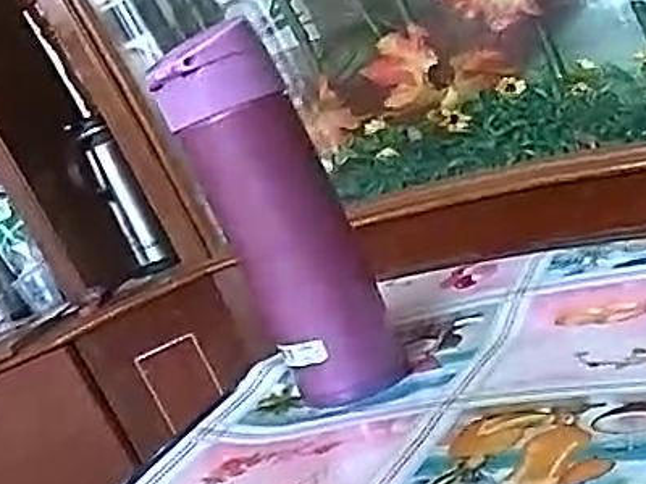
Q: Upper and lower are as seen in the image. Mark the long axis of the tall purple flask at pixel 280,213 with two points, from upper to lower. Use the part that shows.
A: 187,37 and 364,397
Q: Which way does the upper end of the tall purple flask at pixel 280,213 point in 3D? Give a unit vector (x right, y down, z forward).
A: (-0.38, -0.92, -0.13)
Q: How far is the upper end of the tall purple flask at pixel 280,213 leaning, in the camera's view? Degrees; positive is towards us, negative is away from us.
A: 6
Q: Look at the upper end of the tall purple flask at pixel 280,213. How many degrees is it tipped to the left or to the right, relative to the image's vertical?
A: to the left by 26 degrees
